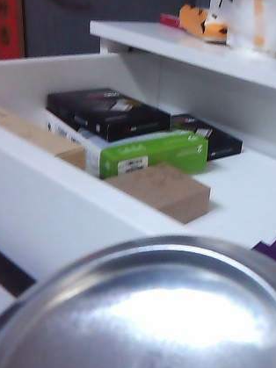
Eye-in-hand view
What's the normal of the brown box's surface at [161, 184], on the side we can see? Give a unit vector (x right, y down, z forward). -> (0.06, -0.87, -0.48)
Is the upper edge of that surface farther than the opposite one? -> Yes.
